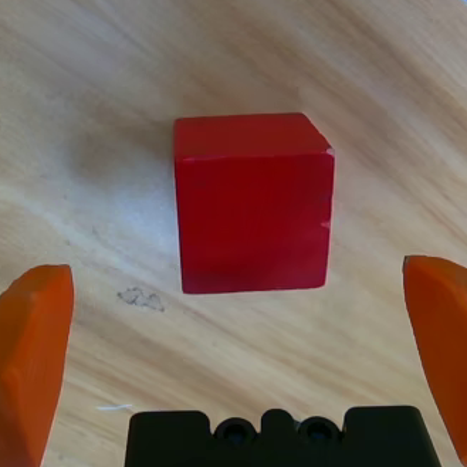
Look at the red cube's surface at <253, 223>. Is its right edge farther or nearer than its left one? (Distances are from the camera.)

Farther.

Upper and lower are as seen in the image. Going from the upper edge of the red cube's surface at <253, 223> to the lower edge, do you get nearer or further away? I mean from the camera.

Further away.

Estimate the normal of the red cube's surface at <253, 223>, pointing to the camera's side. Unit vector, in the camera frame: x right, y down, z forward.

x=0.10, y=0.42, z=-0.90

